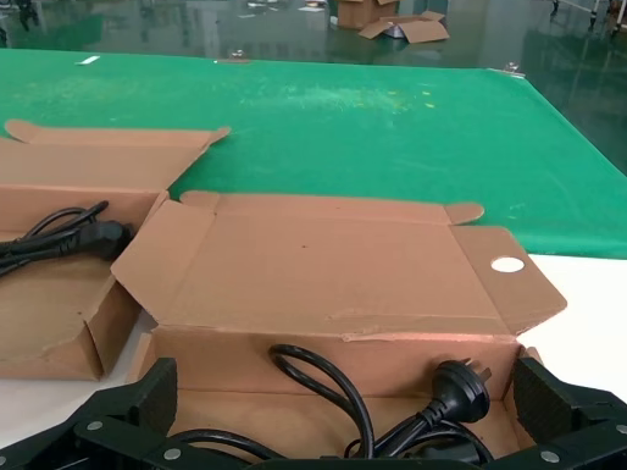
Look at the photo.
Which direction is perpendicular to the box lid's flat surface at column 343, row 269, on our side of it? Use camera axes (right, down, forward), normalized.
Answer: [0.01, -0.88, -0.48]
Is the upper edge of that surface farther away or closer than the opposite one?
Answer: Farther away.
